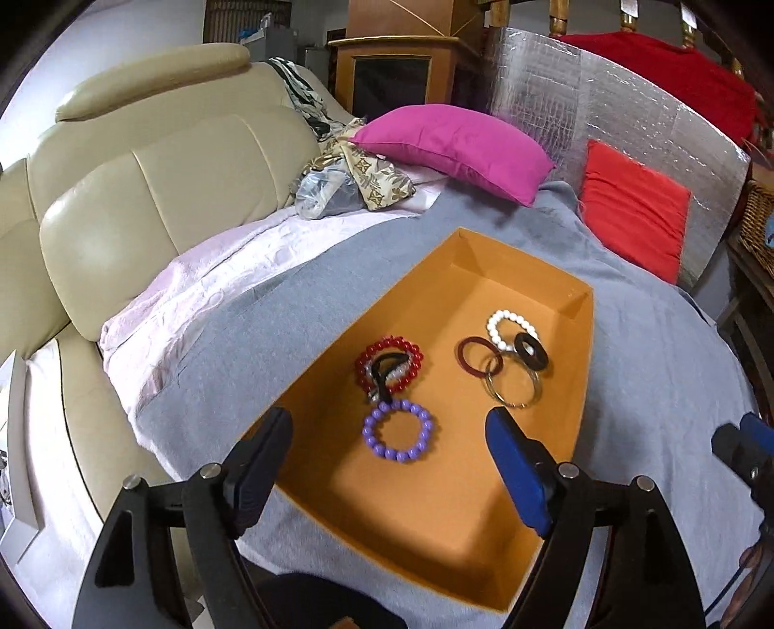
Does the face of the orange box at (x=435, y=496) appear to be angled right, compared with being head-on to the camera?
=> yes
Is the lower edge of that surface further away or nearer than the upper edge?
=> nearer
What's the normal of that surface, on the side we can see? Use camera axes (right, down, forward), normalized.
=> x=0.07, y=-0.72, z=-0.69
